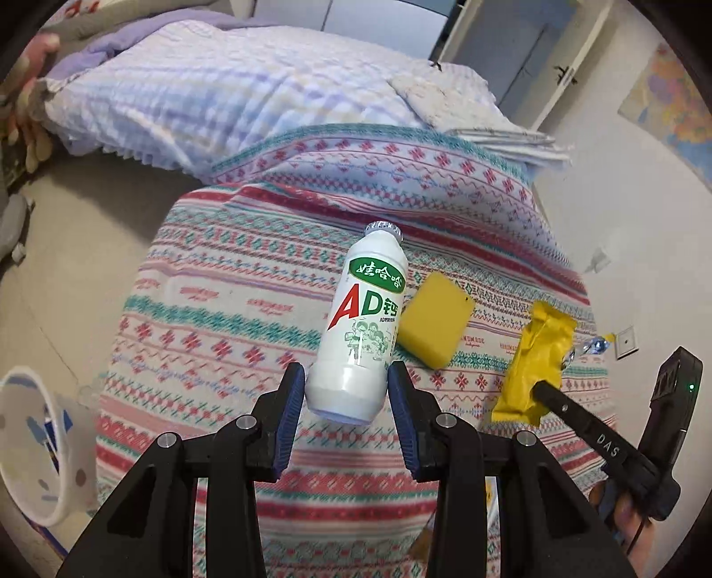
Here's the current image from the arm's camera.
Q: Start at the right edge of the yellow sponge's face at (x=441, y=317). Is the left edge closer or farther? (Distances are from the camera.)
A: Closer.
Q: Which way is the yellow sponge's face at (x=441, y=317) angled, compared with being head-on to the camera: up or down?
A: Up.
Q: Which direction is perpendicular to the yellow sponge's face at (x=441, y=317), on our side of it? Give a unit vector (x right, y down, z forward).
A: [0.24, -0.48, -0.85]
